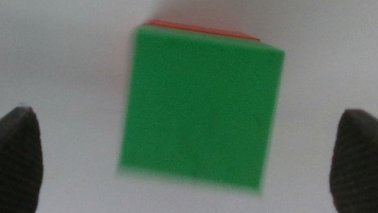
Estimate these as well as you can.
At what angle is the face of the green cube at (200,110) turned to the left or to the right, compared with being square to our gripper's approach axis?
1 deg to the left.
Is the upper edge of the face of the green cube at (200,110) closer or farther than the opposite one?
Closer.
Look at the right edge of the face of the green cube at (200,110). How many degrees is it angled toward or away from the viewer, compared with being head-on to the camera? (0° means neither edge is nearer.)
4 deg away from the viewer.
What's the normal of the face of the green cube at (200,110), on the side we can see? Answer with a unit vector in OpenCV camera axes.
(0.04, 0.21, -0.98)
